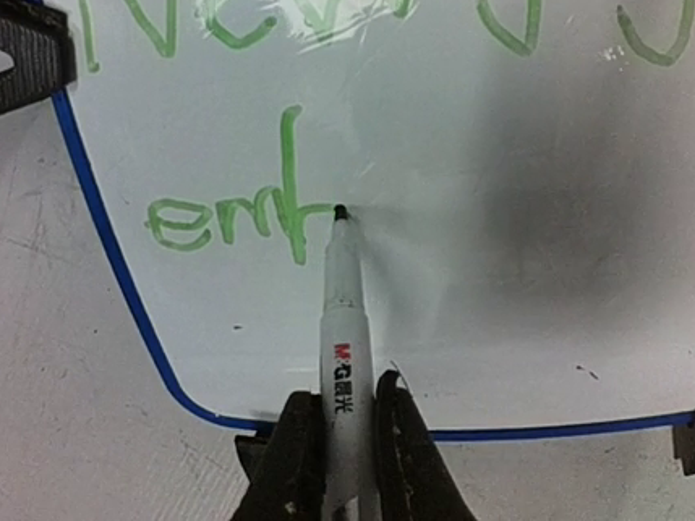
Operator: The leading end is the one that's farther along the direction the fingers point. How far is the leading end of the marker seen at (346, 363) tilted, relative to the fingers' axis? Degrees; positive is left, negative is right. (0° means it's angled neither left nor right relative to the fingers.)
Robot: 1
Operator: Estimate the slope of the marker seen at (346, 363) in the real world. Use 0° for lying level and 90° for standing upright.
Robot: 31°
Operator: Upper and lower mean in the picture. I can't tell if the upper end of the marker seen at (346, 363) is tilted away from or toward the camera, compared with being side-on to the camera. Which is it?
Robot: away from the camera
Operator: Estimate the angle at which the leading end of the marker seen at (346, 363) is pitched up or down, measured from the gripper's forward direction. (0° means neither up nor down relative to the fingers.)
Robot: 1° down
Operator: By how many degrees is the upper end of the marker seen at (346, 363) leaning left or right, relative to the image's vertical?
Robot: 2° left
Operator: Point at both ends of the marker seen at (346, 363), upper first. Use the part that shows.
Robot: (341, 206) and (352, 520)
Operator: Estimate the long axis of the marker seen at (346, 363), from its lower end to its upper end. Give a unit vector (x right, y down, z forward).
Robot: (-0.03, -0.62, 0.78)
